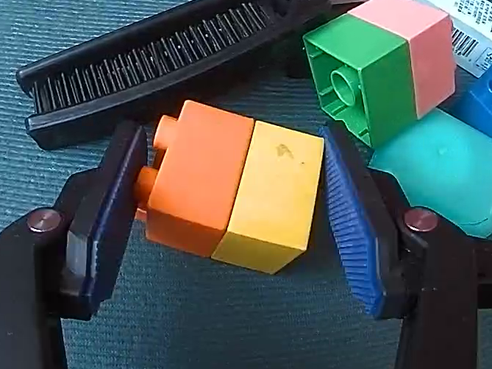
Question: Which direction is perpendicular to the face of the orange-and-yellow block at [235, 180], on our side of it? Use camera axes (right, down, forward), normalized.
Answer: [0.19, -0.29, -0.94]

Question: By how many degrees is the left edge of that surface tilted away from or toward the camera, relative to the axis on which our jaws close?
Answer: toward by 8 degrees

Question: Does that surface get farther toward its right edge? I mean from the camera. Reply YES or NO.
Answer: YES

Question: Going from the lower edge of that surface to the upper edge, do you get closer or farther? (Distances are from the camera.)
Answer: farther

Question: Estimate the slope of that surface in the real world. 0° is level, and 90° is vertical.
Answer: 5 degrees

